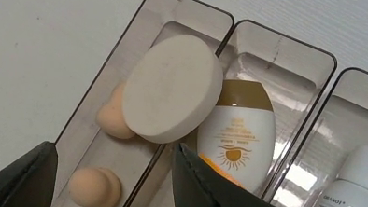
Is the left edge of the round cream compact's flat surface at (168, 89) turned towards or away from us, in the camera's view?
away
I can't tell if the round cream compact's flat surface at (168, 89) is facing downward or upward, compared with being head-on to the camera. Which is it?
up
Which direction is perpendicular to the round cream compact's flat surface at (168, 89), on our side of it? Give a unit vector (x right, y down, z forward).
[-0.52, -0.44, -0.73]
